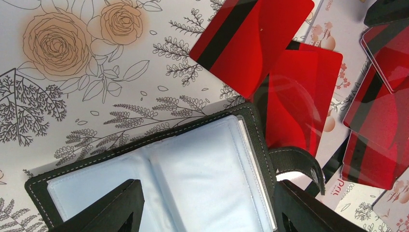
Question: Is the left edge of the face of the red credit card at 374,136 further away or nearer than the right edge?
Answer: nearer

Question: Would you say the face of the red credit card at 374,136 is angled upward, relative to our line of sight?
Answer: no

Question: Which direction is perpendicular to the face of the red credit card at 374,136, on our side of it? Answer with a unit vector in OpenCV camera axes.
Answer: x=0.18, y=0.13, z=-0.98

